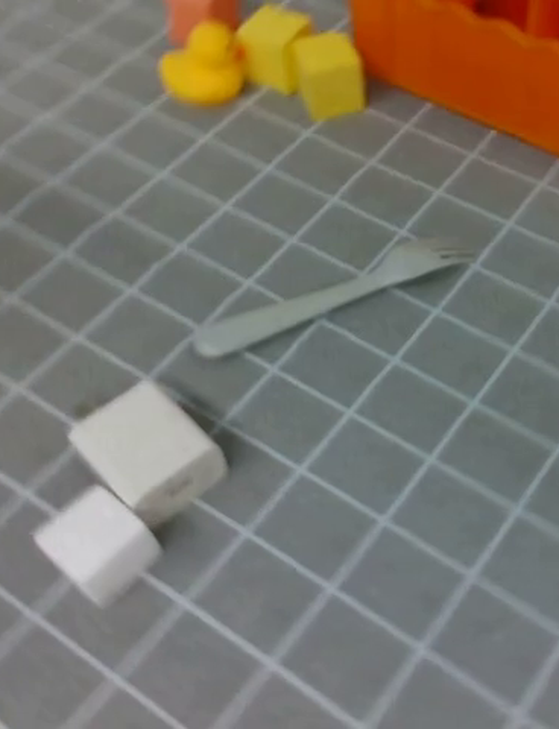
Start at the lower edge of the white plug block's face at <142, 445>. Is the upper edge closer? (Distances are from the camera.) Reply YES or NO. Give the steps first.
Normal (right, down, forward): (-0.15, -0.58, -0.80)
Result: NO
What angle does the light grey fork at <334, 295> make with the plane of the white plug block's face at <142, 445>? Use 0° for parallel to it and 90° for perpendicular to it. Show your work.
Ends: left <197, 354>; right <467, 237>
Axis, right to left (right, down, forward): (-0.90, 0.41, -0.15)
Other normal: (-0.15, -0.58, -0.80)
Result: 1°
